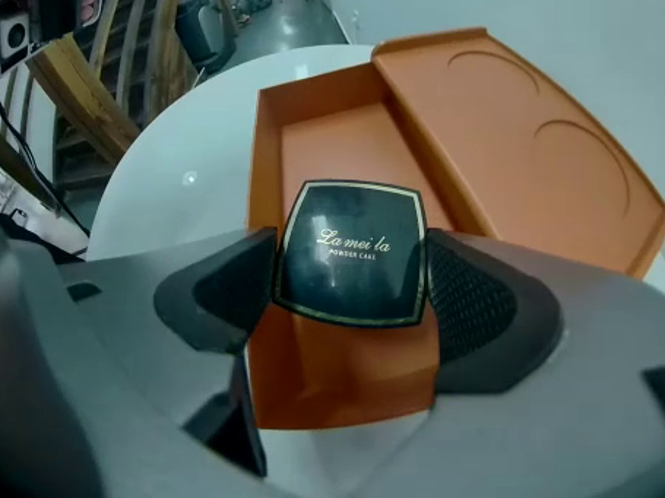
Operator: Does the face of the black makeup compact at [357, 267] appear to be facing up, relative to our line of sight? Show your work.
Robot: Normal (right, down, forward): (-0.10, 0.08, -0.99)
Result: no
